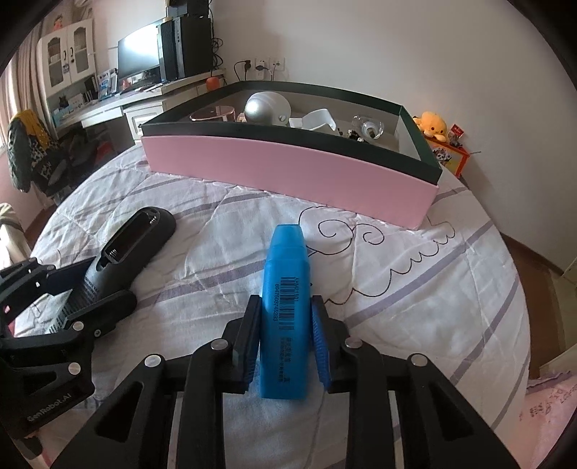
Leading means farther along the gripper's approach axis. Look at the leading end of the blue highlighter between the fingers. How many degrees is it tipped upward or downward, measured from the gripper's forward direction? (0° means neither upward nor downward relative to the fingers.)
43° upward

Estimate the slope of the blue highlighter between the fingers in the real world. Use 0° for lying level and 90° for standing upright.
7°

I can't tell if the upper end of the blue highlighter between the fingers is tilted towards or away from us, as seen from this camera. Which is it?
away from us

